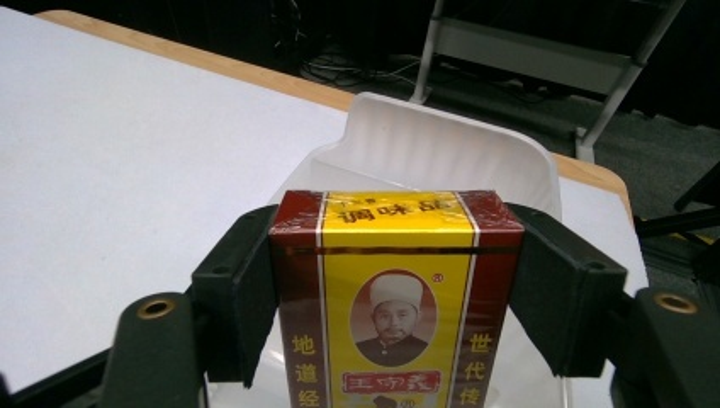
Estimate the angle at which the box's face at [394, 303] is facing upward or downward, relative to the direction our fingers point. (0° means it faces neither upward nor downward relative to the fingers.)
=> down by 5°
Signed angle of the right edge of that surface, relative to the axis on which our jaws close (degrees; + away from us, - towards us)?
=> 1
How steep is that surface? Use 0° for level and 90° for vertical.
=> 68°
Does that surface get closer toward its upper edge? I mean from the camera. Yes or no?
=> yes
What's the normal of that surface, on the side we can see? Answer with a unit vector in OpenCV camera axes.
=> (0.02, 0.39, -0.92)
